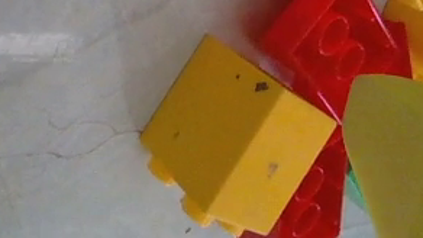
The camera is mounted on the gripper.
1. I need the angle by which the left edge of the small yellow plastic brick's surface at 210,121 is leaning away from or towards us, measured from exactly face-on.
Away from us by 33°
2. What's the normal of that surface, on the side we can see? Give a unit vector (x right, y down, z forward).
[-0.53, -0.21, -0.82]
